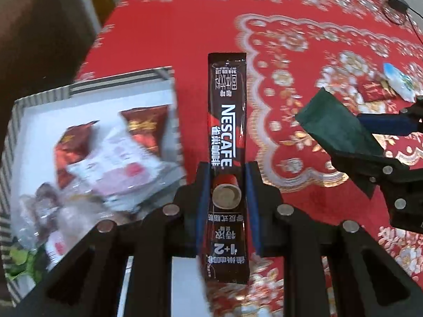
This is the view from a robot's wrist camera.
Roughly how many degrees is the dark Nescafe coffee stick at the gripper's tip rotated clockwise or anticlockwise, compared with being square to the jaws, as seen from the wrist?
0 deg
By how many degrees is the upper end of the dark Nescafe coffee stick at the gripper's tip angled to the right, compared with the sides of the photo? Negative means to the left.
0
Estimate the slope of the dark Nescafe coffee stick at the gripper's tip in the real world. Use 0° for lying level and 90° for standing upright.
11 deg
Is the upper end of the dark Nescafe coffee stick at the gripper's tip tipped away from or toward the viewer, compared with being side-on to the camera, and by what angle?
5 deg away
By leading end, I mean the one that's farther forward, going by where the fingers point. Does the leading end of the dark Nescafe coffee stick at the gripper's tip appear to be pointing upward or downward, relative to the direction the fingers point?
Up
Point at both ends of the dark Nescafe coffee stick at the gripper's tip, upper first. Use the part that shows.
(227, 53) and (227, 284)
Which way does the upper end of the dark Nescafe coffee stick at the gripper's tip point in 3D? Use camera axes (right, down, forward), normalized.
x=0.02, y=-0.99, z=0.11
